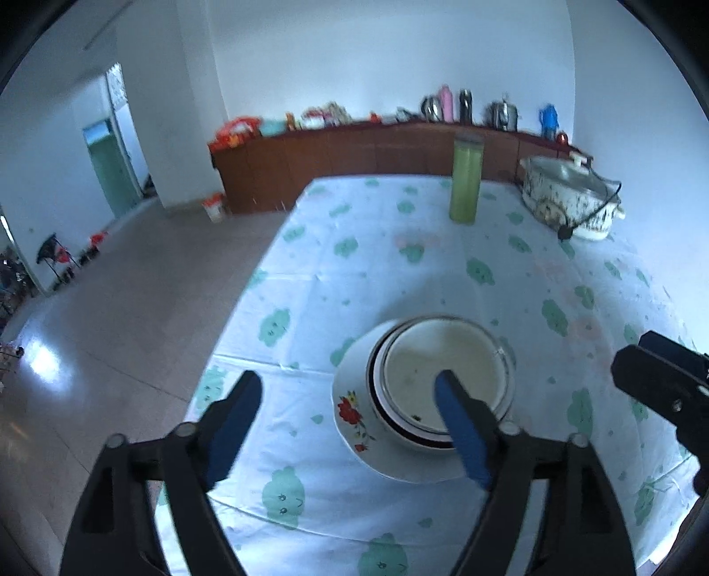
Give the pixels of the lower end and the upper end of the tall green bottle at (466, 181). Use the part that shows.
(461, 223) and (469, 138)
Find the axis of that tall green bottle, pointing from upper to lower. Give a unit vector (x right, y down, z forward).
[0.08, 0.75, 0.66]
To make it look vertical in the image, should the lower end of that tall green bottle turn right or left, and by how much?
turn it 6 deg right
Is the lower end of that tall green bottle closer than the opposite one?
no
